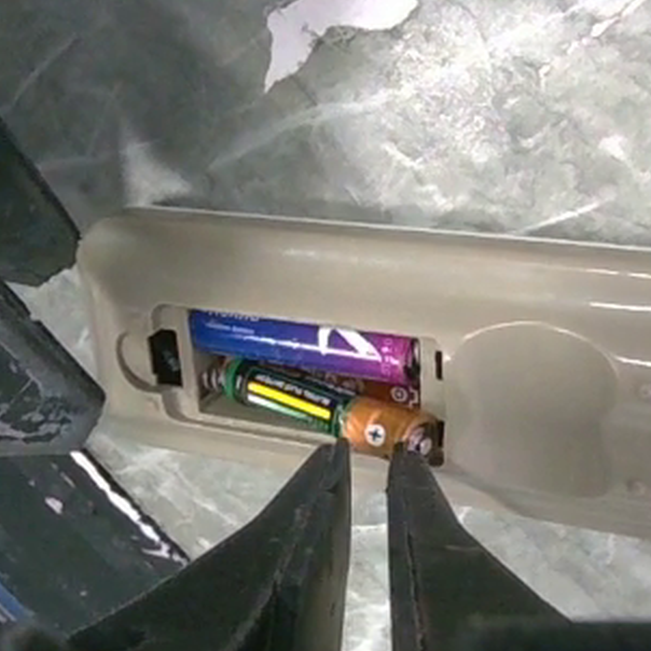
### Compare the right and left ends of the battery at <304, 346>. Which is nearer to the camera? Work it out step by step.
Ends: left <188, 328>; right <418, 363>
Axis, right to left (right, down, forward): [-0.89, -0.13, 0.43]
Result: right

